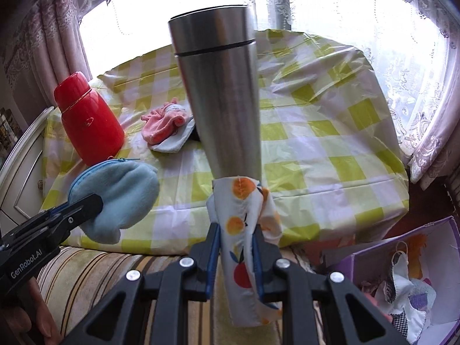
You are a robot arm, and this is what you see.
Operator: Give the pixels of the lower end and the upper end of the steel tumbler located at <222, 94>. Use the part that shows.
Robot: <241, 184> and <203, 8>
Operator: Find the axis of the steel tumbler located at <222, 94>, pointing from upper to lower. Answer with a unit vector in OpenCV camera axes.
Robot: [0.17, 0.63, 0.75]
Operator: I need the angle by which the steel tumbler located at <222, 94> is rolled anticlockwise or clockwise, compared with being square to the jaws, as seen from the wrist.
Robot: 11 degrees anticlockwise.
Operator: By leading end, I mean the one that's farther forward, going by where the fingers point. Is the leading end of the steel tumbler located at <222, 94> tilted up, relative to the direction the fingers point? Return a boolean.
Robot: False
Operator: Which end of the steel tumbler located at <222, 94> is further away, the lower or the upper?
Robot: The lower end.
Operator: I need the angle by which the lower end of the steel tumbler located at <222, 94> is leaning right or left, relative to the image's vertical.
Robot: 12 degrees right.
